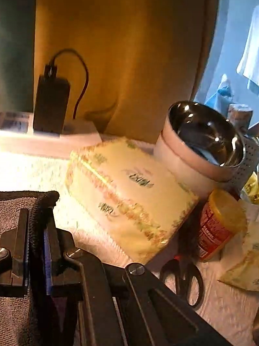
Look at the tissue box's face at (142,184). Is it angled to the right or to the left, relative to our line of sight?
Right

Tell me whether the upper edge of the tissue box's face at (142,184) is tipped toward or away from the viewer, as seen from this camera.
Away

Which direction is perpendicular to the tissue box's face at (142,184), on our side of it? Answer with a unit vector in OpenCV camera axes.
(0.35, -0.73, -0.59)

